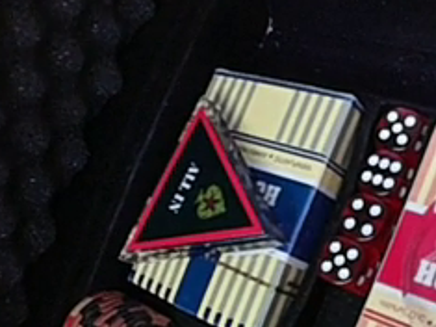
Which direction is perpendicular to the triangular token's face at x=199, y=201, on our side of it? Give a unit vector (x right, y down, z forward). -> [-0.57, -0.35, -0.74]
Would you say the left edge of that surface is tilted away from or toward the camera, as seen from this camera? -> away
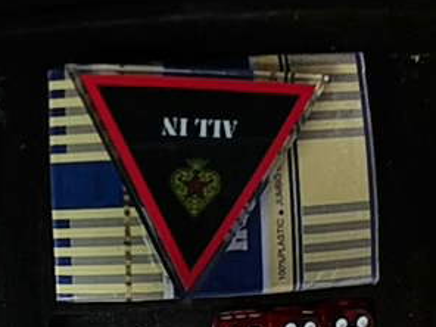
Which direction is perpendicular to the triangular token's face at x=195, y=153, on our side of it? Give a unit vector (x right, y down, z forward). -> [0.09, -0.07, -0.99]
